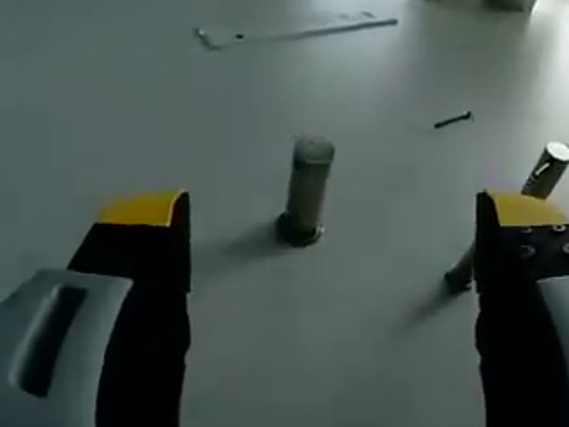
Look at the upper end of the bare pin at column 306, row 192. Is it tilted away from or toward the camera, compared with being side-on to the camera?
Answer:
toward
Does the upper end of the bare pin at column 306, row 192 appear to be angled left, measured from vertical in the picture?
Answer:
no
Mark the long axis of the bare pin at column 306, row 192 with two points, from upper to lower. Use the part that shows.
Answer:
column 316, row 138 and column 297, row 246
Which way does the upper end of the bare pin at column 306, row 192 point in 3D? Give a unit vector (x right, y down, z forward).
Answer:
x=0.09, y=-0.65, z=-0.76
